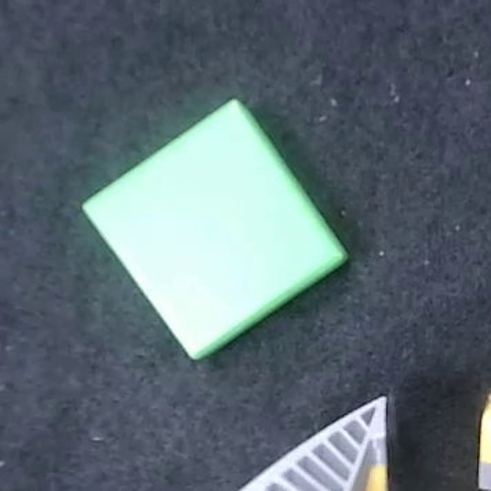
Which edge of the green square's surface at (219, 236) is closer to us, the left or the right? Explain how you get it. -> Normal (right, down, forward): (-0.27, -0.02, -0.96)
Result: right
